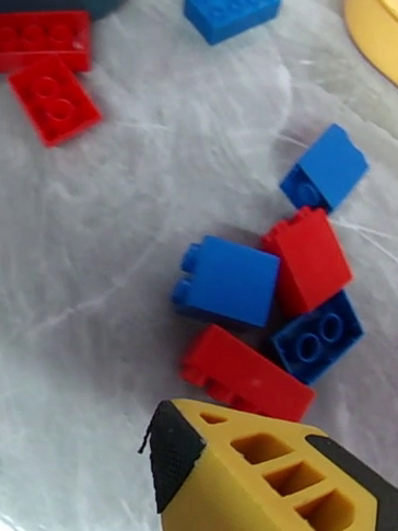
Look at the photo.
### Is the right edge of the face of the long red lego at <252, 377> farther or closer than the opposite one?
farther

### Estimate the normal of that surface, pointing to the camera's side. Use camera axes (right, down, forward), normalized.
x=0.18, y=-0.17, z=-0.97

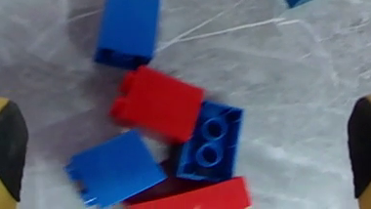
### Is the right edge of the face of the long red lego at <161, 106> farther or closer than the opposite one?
farther

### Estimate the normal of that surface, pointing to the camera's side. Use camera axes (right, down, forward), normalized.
x=0.30, y=-0.20, z=-0.93

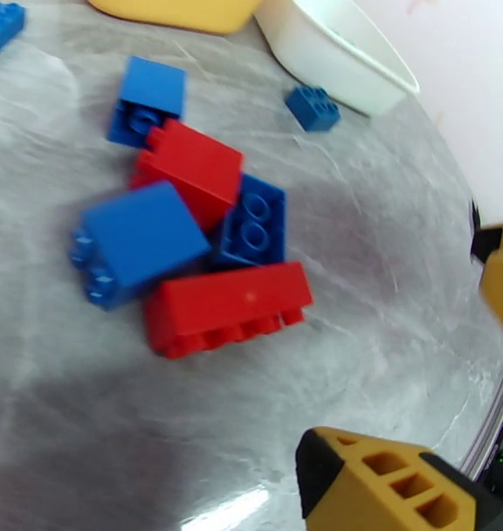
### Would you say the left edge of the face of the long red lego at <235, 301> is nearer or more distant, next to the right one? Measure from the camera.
nearer

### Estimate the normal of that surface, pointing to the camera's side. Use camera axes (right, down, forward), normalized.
x=0.51, y=-0.33, z=-0.79

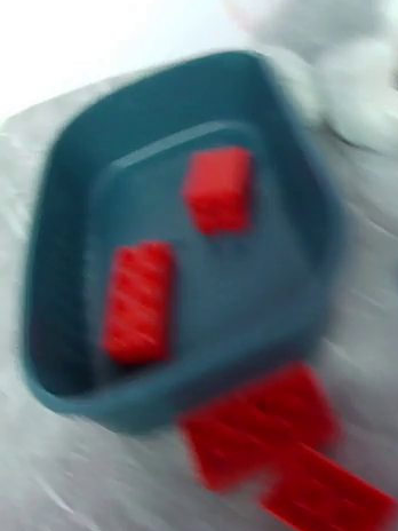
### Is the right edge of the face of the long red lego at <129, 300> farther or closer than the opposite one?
closer

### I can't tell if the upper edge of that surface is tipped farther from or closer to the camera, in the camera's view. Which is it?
farther from the camera

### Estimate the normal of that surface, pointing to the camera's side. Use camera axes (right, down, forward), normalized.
x=-0.27, y=-0.60, z=-0.75

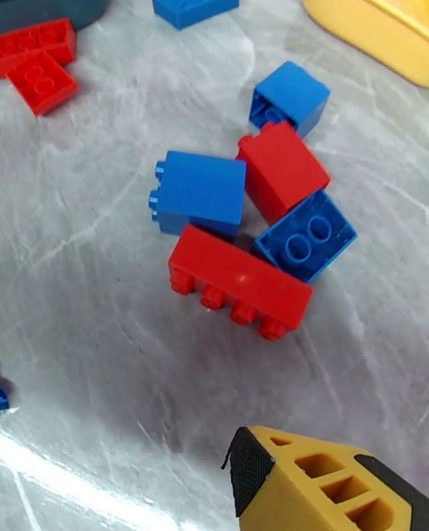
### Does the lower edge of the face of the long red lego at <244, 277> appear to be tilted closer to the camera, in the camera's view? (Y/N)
Y

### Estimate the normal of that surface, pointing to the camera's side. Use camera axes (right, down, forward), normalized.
x=0.06, y=-0.21, z=-0.98

